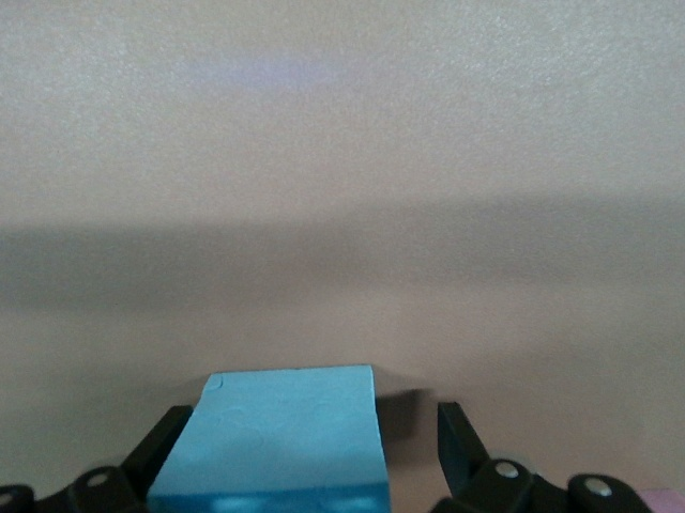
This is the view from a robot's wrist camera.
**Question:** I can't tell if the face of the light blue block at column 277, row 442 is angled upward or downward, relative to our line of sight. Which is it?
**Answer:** upward

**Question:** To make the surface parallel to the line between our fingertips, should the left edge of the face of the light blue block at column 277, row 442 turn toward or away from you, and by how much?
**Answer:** turn it toward me by 2°

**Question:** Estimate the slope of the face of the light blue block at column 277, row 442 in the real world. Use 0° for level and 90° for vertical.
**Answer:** 89°

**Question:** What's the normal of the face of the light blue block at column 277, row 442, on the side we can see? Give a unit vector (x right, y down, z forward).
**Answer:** [-0.04, -0.97, -0.25]

